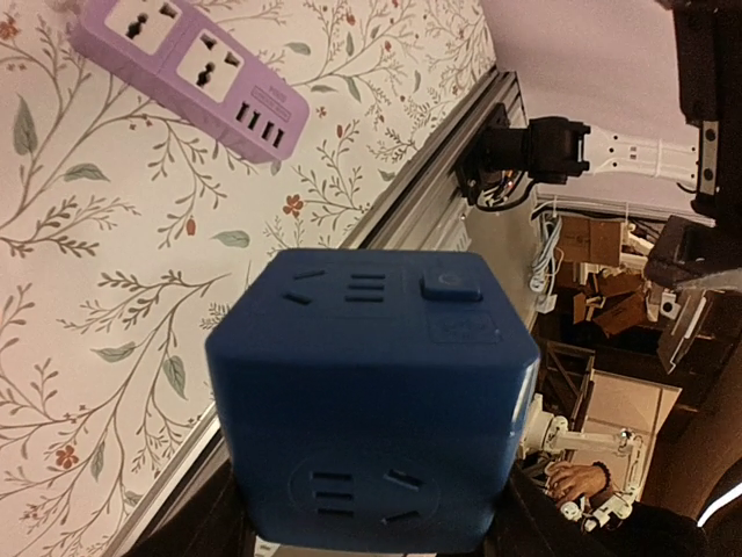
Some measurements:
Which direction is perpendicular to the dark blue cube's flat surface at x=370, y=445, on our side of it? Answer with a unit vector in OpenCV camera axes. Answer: x=-0.05, y=0.32, z=-0.95
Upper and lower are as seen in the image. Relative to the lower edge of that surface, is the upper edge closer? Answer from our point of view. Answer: yep
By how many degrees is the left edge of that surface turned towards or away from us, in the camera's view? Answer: away by 4°
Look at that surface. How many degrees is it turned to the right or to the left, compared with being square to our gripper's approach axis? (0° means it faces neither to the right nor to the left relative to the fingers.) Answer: left by 3°
